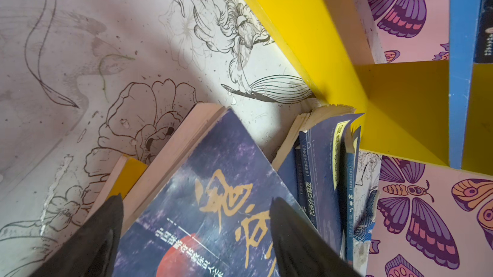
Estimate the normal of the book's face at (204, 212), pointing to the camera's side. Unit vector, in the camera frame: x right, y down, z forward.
(0.65, 0.31, -0.69)

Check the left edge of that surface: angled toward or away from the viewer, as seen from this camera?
Toward.

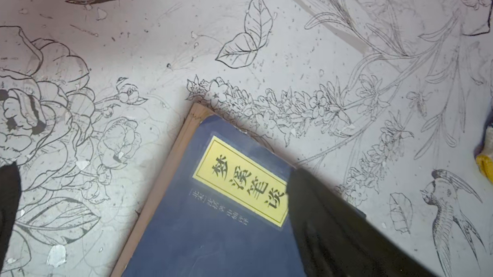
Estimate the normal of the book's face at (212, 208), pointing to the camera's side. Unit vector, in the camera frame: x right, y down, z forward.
(0.59, 0.32, -0.74)

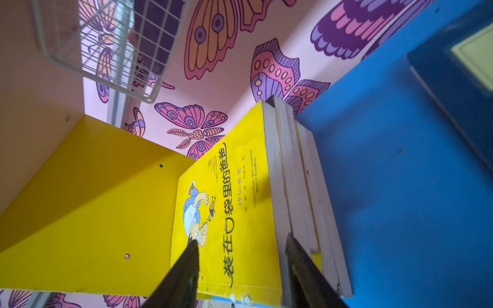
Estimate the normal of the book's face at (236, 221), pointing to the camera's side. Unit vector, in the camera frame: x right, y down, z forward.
(-0.80, -0.27, -0.54)

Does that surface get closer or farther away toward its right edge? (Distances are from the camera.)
Closer.

